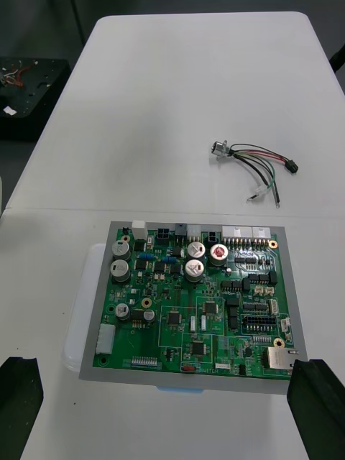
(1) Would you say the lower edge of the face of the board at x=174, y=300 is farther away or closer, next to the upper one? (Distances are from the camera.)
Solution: closer
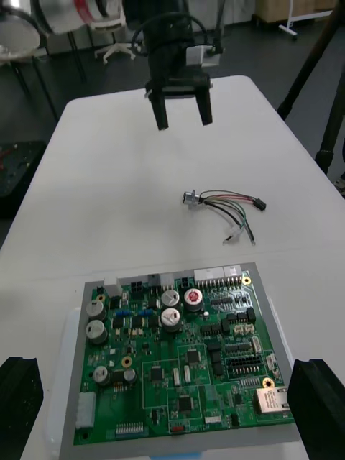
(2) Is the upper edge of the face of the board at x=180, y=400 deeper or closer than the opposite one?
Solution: deeper
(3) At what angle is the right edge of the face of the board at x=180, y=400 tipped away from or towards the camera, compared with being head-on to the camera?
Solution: 5 degrees towards
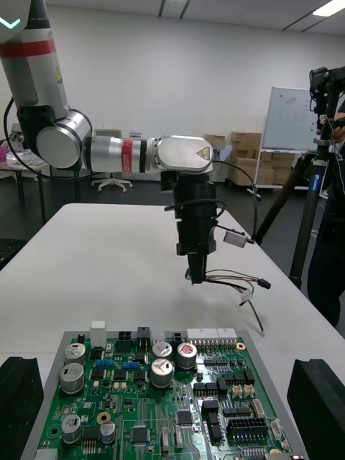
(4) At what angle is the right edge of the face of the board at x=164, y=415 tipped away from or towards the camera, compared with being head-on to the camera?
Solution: 4 degrees away
